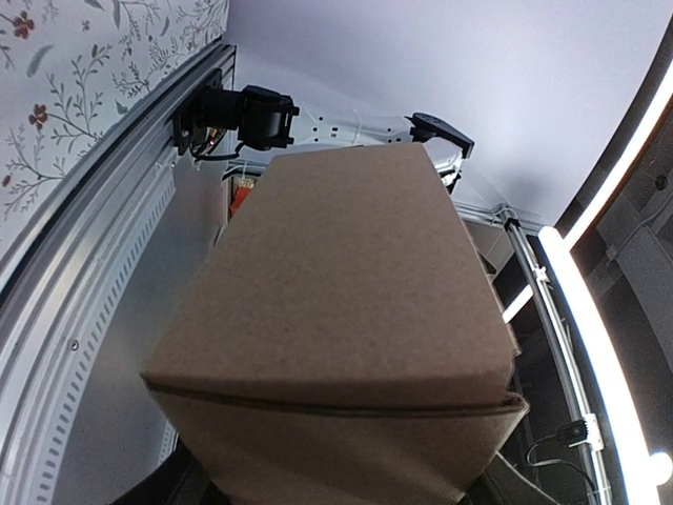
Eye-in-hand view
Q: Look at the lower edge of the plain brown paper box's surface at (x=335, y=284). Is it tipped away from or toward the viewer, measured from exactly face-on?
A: Toward
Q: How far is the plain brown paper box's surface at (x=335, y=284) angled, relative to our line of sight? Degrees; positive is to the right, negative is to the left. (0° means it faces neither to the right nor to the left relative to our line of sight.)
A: -8
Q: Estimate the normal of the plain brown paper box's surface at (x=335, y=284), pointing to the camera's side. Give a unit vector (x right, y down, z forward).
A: x=-0.08, y=-0.84, z=-0.54
